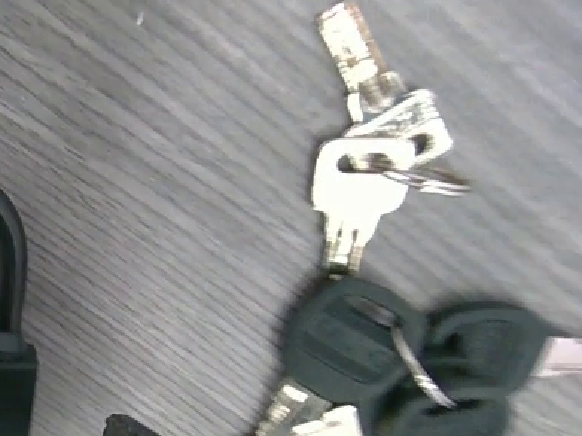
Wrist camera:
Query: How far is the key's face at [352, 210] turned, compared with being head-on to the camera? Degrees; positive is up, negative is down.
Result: -18
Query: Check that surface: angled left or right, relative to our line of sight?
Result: right
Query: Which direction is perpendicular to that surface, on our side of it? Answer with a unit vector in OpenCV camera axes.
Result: [0.34, 0.28, -0.90]
